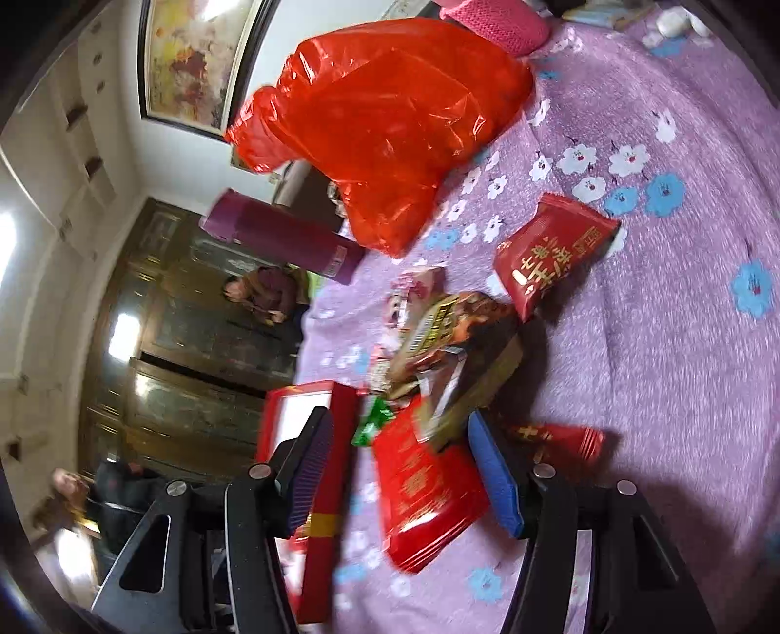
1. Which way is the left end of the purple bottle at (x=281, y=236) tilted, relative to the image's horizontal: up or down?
up
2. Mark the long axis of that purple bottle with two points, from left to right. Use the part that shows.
(x=206, y=206) and (x=357, y=269)
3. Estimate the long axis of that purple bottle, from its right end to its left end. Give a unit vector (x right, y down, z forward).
(-0.83, -0.34, -0.44)
